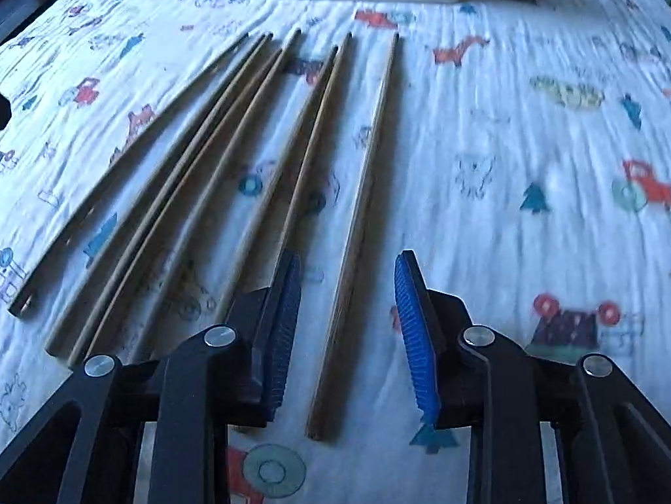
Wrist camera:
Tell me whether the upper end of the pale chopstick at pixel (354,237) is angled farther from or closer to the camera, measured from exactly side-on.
farther

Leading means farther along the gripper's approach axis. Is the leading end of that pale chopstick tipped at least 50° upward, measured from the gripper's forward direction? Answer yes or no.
no

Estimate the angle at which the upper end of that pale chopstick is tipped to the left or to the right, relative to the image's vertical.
12° right

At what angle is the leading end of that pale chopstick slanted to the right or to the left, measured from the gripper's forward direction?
13° right

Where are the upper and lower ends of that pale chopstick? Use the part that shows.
(394,33) and (310,439)

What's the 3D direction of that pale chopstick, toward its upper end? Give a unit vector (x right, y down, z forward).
(0.20, -0.87, 0.44)

